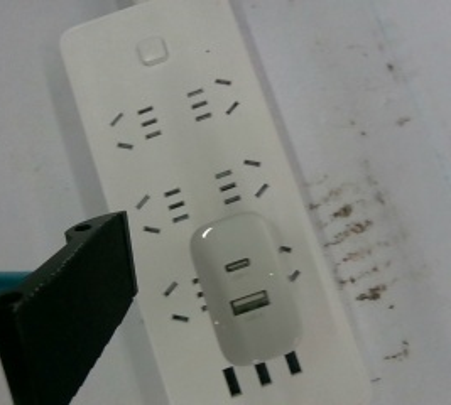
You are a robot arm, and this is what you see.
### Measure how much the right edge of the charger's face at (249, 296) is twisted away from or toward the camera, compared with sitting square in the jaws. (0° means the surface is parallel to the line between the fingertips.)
Toward by 1 degree.

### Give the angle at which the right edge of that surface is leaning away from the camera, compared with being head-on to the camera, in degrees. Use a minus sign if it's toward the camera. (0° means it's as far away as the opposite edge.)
-4

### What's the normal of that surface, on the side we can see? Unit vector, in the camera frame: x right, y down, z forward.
(-0.13, -0.11, -0.99)

